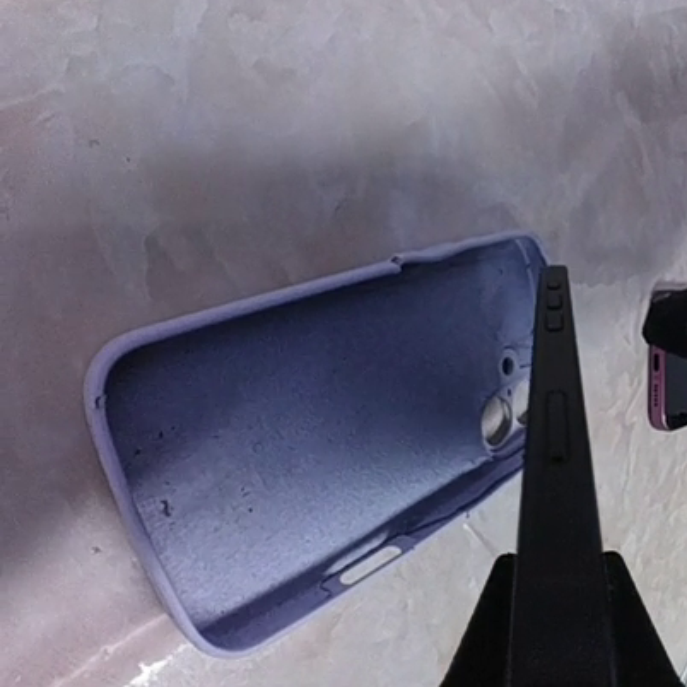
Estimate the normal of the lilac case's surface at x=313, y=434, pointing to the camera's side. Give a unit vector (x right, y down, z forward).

(0.56, 0.08, -0.83)

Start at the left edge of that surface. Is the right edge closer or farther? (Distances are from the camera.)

farther

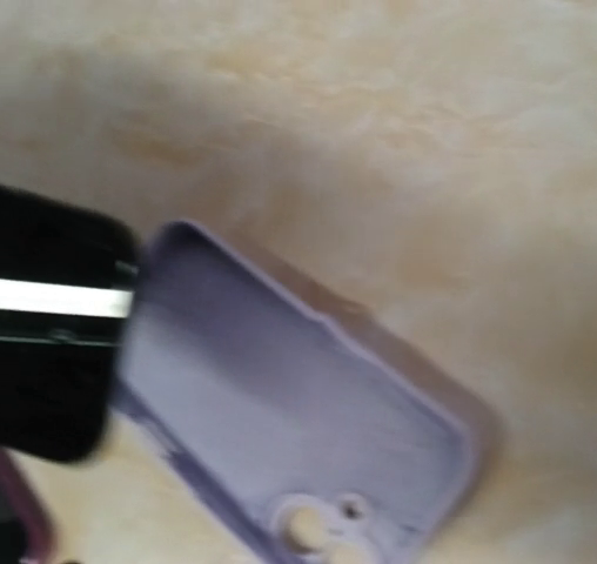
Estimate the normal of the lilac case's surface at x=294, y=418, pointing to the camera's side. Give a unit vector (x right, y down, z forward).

(-0.41, -0.30, -0.86)

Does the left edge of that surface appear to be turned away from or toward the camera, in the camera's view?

away from the camera

